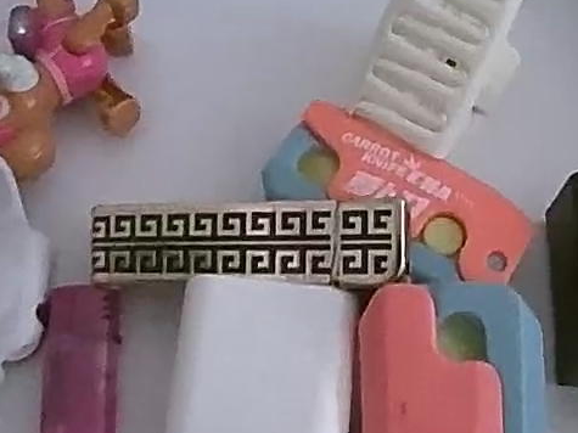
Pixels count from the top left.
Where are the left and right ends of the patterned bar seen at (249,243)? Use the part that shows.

(90,244) and (408,244)

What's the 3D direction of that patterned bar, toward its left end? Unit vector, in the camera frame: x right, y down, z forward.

[-0.97, 0.01, 0.24]

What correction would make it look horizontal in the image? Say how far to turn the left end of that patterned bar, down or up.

0 degrees

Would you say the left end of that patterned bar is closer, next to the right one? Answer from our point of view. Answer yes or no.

no

